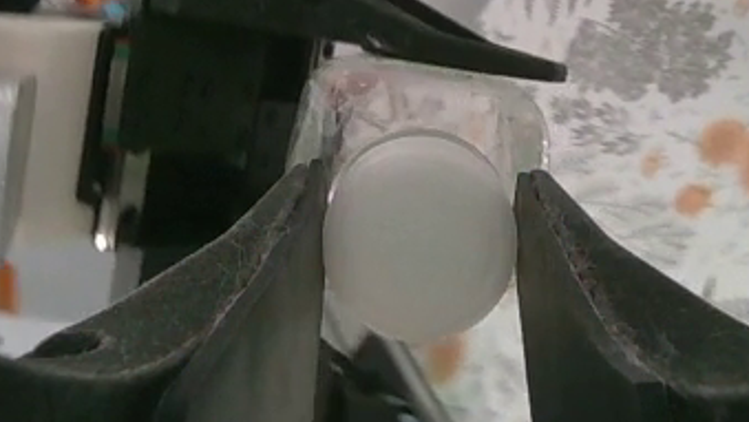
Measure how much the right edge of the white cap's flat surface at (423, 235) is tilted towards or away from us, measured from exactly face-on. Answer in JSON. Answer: {"direction": "away", "degrees": 4}
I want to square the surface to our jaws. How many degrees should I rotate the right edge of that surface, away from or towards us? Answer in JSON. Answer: {"turn": "towards", "degrees": 5}
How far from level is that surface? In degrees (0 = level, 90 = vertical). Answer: 70 degrees
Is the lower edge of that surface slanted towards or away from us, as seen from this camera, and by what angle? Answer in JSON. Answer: {"direction": "away", "degrees": 20}
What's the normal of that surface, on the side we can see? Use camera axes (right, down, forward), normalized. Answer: x=0.01, y=0.32, z=-0.95
